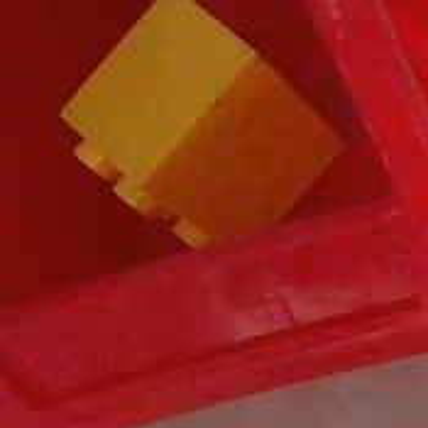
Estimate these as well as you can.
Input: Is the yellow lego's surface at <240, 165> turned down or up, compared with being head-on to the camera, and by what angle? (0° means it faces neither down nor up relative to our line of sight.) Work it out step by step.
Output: Normal (right, down, forward): (0.43, 0.45, -0.79)
Result: 28 deg down
